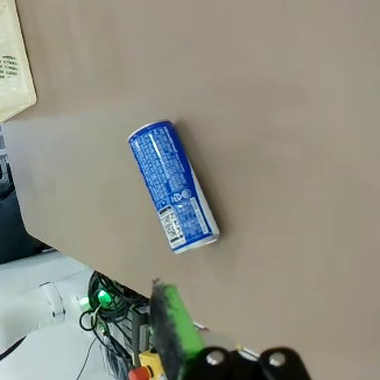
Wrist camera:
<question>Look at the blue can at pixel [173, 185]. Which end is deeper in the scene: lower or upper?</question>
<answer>upper</answer>
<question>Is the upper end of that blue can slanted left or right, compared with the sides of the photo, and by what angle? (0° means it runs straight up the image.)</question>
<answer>21 degrees left</answer>
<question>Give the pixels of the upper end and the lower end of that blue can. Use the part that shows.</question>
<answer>[148, 124] and [196, 248]</answer>
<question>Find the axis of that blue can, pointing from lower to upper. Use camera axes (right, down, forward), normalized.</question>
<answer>[-0.36, -0.92, 0.16]</answer>
